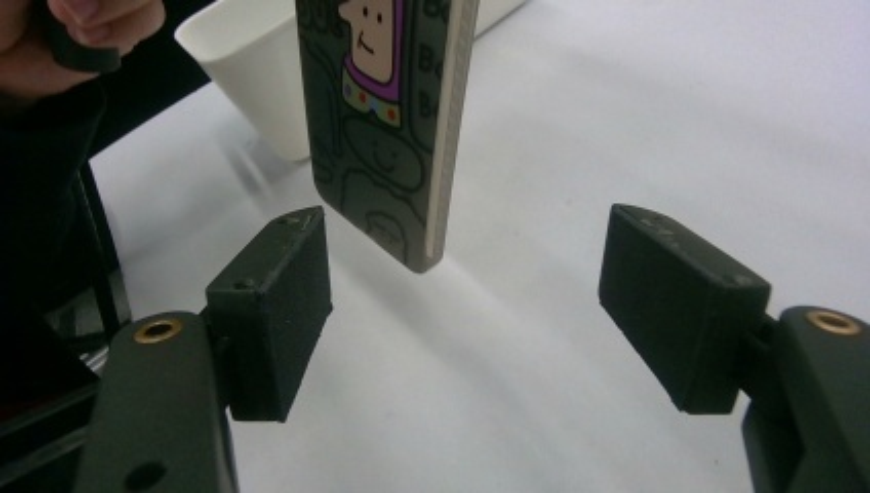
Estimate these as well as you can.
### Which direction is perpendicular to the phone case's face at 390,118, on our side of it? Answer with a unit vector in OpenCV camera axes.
[-0.67, 0.41, -0.62]

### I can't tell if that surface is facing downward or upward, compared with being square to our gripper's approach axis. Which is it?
Down

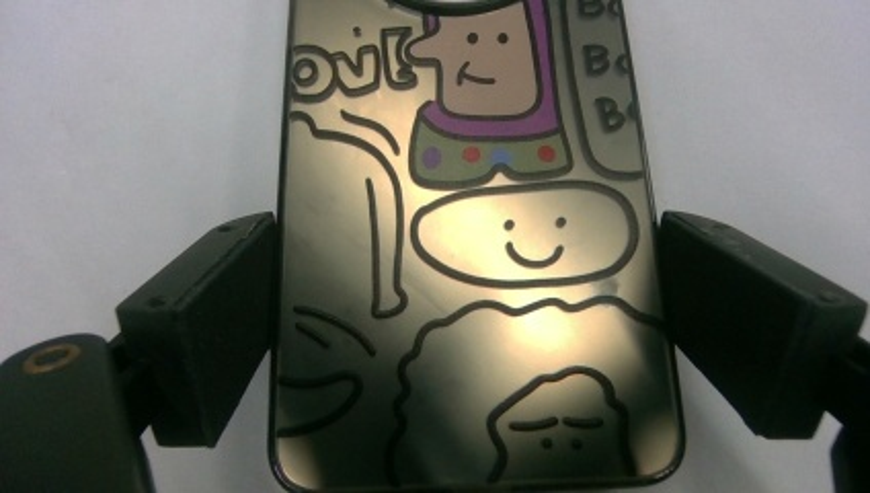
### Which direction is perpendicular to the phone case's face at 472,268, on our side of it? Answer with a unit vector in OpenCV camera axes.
[0.01, -0.24, -0.97]

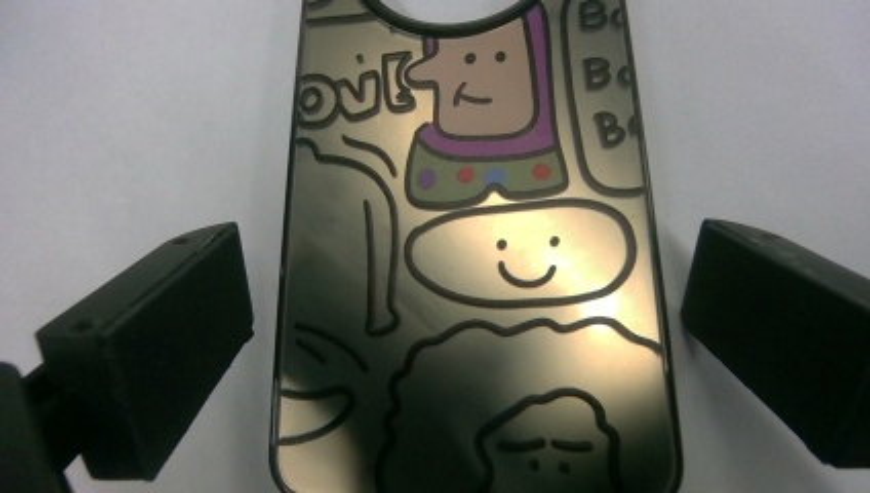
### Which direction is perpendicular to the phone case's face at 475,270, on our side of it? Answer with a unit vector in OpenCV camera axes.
[-0.11, -0.24, -0.97]

